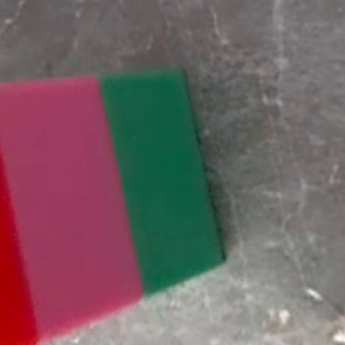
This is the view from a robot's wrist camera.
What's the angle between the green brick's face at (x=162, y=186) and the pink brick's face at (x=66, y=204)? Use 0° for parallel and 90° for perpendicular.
0 degrees.
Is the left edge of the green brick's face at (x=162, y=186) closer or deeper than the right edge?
Closer.
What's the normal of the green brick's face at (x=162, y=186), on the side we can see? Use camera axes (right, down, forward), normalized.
x=0.71, y=-0.18, z=-0.68
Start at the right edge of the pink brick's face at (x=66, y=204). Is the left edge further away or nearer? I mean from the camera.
Nearer.
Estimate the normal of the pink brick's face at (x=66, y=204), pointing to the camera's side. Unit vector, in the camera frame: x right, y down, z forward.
x=0.71, y=-0.18, z=-0.68
